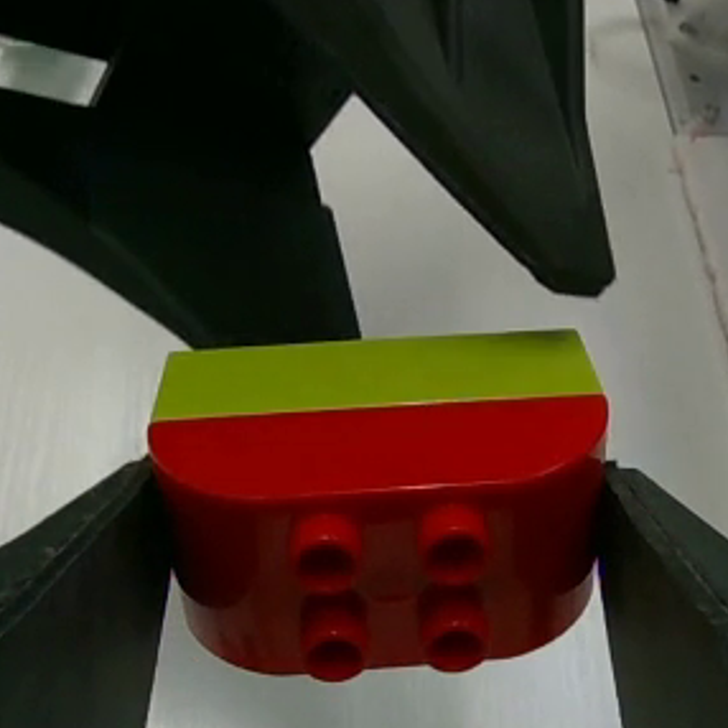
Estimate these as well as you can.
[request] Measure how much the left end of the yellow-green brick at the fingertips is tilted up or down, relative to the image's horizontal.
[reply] Down by 5°.
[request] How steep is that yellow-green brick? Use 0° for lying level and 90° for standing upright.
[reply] 8°.
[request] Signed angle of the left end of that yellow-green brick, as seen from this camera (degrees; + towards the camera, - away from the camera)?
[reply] 0
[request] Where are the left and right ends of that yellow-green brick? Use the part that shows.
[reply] (149, 394) and (599, 357)
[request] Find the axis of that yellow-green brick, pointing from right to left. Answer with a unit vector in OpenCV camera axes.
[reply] [-1.00, 0.08, 0.01]
